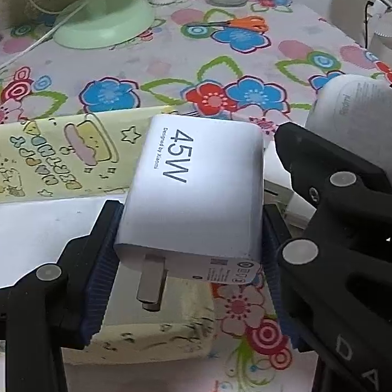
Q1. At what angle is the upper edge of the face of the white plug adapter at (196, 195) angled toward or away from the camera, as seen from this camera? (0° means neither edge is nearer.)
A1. 27° away.

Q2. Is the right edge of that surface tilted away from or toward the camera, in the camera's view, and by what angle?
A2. 1° away.

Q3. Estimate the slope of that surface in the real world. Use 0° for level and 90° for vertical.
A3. 6°.

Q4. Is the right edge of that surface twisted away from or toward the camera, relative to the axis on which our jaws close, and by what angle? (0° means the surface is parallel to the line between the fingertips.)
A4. 1° toward.

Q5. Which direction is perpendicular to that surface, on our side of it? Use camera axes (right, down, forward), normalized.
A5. (0.02, -0.46, -0.89)

